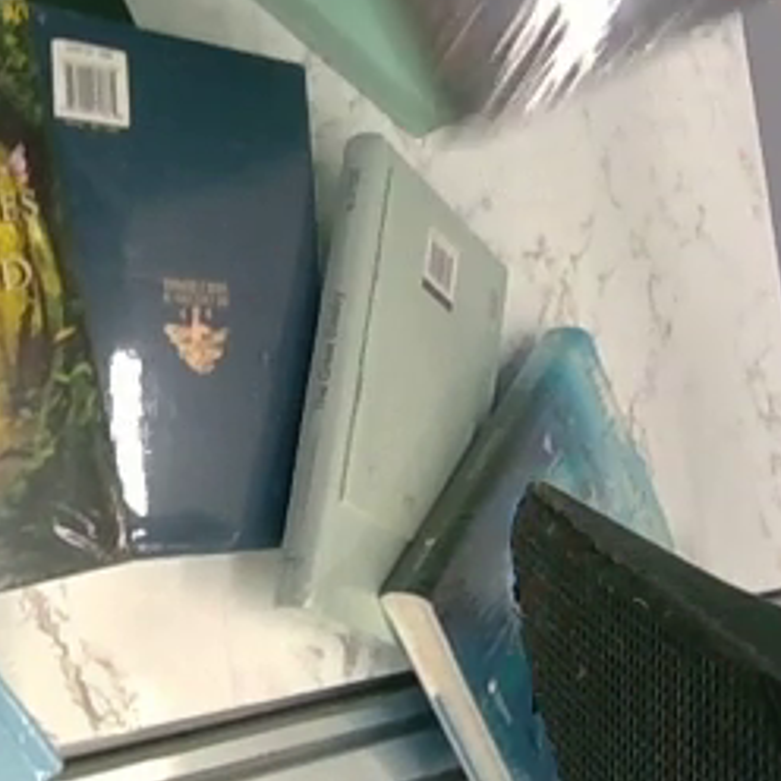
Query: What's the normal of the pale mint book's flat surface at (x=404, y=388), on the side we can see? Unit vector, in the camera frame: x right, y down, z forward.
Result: (0.88, -0.02, -0.48)
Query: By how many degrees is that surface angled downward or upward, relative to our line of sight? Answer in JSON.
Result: {"direction": "up", "degrees": 3}
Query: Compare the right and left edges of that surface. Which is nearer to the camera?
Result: the left edge
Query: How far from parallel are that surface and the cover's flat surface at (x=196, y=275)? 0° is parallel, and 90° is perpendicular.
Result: 16 deg
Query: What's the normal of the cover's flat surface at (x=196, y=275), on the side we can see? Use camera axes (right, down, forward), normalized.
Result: (0.72, -0.10, -0.69)
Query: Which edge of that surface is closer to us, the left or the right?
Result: the left edge
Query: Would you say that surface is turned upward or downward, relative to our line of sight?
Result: up
